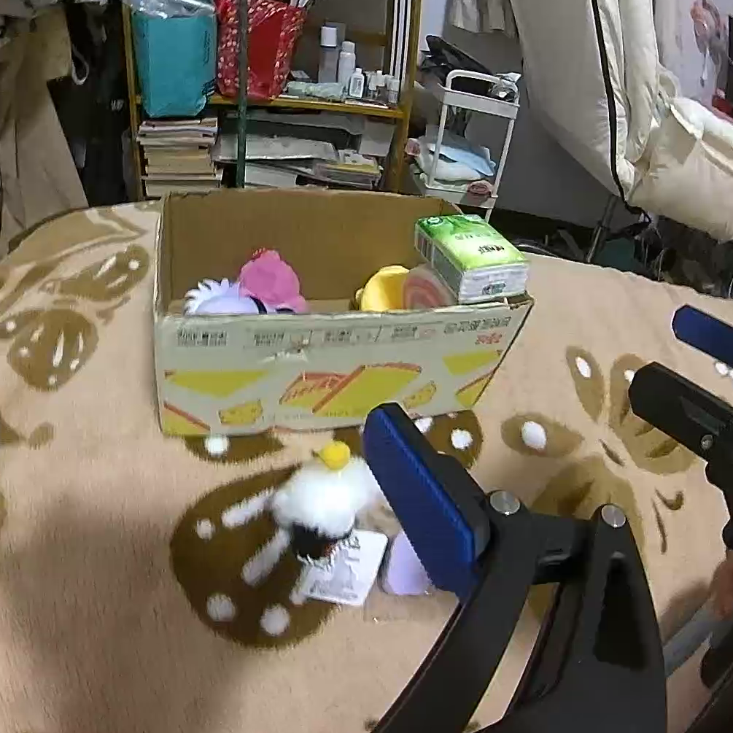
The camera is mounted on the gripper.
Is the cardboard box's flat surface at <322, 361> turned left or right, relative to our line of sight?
Right
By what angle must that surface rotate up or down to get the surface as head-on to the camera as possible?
Turn it up by 51 degrees
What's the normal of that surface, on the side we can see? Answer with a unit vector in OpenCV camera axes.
x=0.30, y=0.76, z=-0.58
